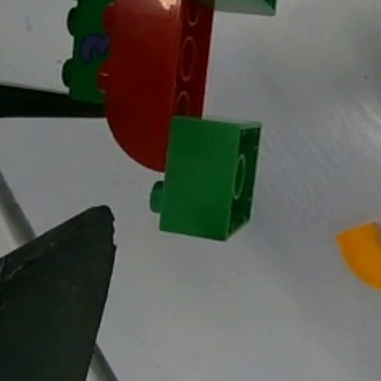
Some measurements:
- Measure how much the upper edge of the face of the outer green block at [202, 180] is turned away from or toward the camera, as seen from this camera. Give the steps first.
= Normal (right, down, forward): (-0.26, 0.10, -0.96)
Result: Toward the camera by 5°.
